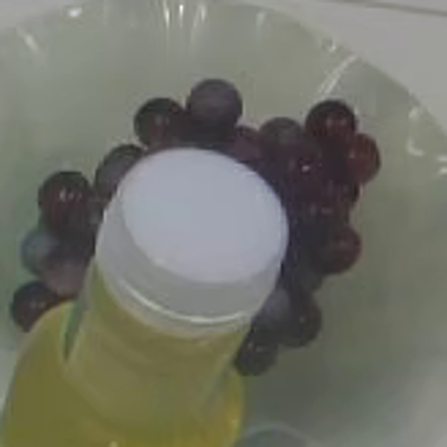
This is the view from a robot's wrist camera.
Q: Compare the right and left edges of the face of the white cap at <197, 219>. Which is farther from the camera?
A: Right.
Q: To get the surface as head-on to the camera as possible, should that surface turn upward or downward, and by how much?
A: Turn it 34° down.
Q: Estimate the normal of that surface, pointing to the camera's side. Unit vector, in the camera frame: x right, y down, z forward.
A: (0.24, -0.54, -0.81)
